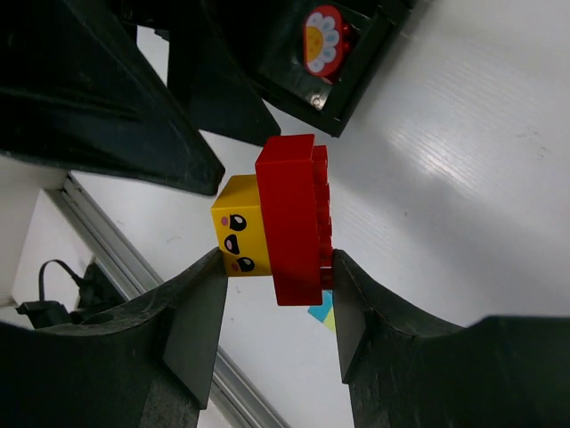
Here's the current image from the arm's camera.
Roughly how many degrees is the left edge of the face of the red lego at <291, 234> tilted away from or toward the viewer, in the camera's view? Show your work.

Normal (right, down, forward): [-0.13, 0.47, -0.87]
Result: away from the viewer by 7 deg

